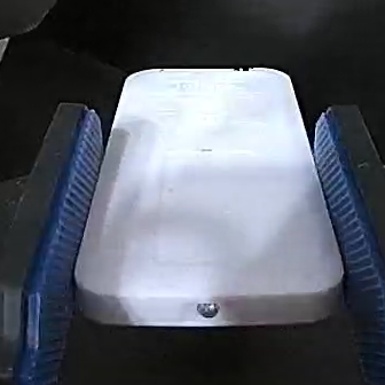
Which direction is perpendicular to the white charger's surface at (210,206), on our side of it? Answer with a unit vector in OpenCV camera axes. [-0.03, -0.65, -0.76]
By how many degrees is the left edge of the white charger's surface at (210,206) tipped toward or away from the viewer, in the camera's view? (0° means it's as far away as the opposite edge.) 1° away
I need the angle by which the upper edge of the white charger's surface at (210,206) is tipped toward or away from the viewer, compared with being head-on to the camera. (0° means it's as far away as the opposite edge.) 39° away
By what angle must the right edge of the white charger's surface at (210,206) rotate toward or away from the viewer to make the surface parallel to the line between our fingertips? turn it 1° away from the viewer
